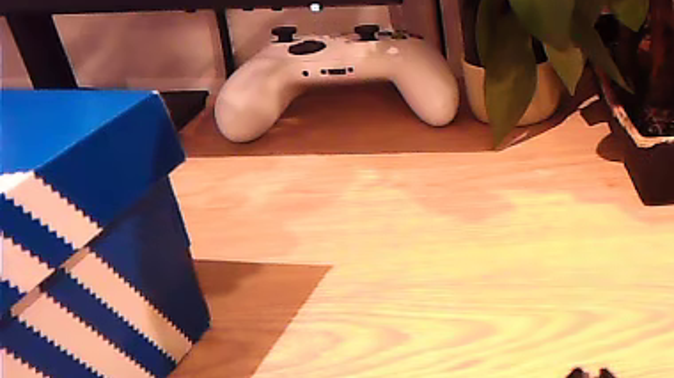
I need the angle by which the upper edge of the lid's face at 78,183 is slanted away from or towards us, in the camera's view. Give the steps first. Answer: Normal (right, down, forward): (0.90, 0.02, -0.43)
Result: Towards by 1 degree
